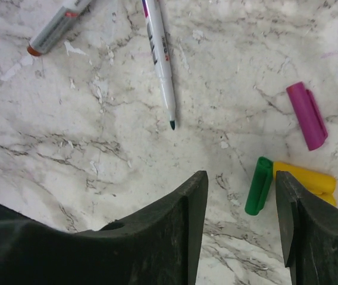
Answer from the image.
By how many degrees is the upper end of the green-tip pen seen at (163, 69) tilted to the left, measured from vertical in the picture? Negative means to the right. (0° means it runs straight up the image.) 11
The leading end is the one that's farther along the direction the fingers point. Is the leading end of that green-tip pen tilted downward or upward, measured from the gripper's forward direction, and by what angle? up by 58°
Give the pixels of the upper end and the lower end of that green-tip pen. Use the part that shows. (149, 0) and (175, 129)
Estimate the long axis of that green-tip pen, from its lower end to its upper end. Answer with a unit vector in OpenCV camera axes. x=-0.19, y=-0.95, z=-0.25
